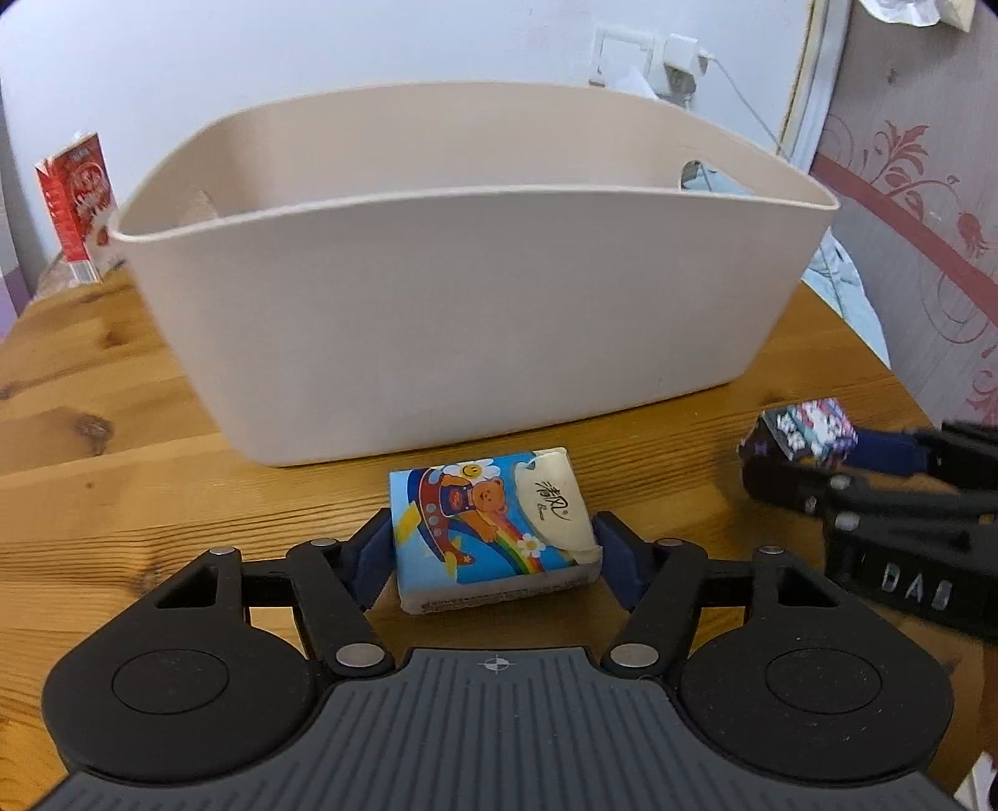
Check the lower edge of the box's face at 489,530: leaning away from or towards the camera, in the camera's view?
towards the camera

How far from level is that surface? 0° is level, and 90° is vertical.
6 degrees

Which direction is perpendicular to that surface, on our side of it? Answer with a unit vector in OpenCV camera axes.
x=0.08, y=-0.59, z=-0.80

